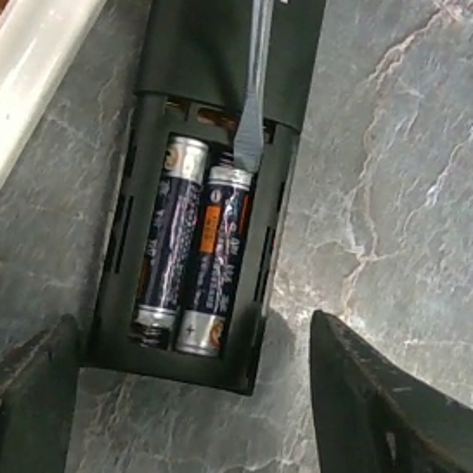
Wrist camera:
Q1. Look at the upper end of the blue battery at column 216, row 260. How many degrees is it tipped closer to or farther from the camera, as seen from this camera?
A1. farther from the camera by 6°

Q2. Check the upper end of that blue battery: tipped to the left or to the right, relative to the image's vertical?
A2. to the right

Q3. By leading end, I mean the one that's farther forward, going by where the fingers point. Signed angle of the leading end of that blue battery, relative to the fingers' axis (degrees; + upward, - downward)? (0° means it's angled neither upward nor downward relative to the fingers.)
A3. 34

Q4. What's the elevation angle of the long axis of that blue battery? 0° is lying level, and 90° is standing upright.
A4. 0°

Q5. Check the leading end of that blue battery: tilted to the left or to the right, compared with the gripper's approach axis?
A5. to the right

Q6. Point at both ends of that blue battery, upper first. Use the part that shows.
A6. column 235, row 165 and column 197, row 355

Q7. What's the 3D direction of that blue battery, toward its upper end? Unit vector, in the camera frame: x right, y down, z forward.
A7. (0.19, -0.97, 0.13)

